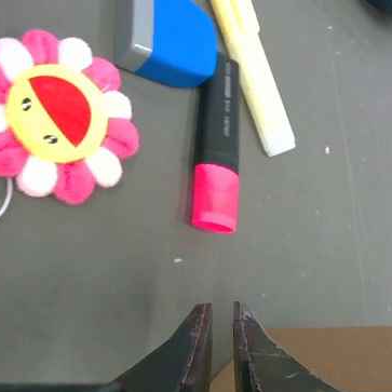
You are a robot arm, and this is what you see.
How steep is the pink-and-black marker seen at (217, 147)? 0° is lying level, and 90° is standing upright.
2 degrees.
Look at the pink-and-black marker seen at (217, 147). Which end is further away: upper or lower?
Upper.
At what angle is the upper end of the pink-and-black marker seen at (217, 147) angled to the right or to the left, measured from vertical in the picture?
Right by 3 degrees.
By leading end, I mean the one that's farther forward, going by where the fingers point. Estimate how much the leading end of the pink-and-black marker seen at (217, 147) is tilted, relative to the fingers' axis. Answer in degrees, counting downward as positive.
-26
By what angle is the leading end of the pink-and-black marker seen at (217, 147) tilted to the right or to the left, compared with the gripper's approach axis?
Right by 3 degrees.
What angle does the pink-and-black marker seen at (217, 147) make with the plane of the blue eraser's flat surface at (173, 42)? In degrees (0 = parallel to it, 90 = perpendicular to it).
4 degrees.
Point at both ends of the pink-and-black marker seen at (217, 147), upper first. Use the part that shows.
(223, 54) and (212, 232)
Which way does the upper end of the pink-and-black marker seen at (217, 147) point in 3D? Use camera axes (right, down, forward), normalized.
[0.07, -0.92, 0.38]
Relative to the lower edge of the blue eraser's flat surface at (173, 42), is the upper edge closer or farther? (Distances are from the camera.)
Farther.
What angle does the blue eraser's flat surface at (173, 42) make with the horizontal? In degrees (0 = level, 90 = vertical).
5 degrees.
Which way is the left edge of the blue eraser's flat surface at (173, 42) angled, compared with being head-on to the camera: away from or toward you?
Toward.
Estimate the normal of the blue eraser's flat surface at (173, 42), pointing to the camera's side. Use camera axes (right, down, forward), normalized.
[0.62, -0.19, -0.76]
